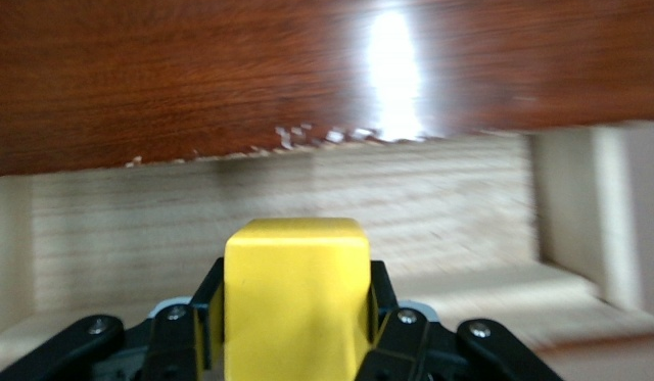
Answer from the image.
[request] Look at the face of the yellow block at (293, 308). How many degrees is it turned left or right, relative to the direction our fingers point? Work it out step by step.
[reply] Normal (right, down, forward): x=0.03, y=0.06, z=-1.00
Fingers: x=0.00, y=-0.25, z=0.97
Result: 2 degrees right
